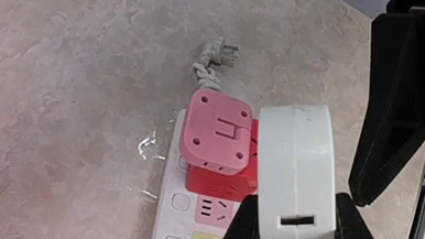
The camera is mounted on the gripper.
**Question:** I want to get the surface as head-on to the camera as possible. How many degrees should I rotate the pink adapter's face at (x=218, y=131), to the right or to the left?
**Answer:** Turn it 24° left.

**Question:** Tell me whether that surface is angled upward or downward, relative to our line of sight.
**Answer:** Up.

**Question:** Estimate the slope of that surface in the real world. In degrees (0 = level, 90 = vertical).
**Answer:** 9°.

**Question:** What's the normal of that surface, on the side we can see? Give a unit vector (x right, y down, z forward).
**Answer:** (0.36, -0.44, -0.82)

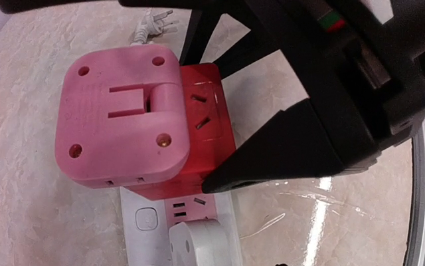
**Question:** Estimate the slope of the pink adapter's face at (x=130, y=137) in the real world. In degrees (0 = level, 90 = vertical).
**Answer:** 9°.

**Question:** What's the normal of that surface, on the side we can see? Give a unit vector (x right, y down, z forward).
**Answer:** (0.15, -0.41, -0.90)

